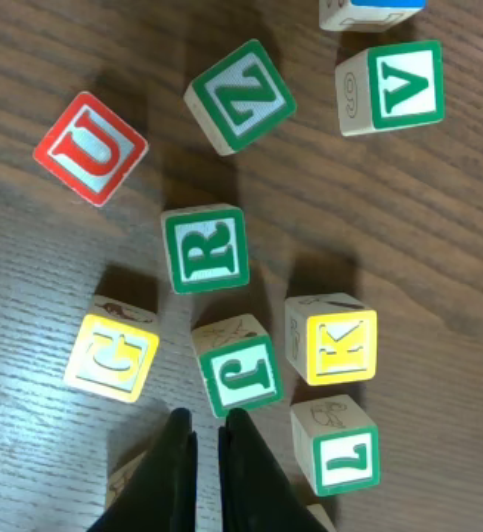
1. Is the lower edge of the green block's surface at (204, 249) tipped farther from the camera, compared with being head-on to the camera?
yes
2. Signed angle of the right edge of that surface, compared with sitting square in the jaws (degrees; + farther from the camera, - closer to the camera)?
7
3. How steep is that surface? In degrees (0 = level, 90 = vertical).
1°
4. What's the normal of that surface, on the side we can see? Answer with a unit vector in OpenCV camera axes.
x=0.19, y=0.18, z=-0.96
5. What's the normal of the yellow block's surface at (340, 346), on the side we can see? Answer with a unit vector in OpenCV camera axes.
x=0.22, y=0.21, z=-0.95
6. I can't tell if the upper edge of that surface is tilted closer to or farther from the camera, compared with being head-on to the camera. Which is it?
closer
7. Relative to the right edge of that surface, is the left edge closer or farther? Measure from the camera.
closer
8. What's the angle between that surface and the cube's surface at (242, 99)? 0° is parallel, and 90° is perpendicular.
1°
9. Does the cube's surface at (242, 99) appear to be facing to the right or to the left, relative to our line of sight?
right
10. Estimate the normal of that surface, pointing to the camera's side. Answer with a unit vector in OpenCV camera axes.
x=0.21, y=0.18, z=-0.96
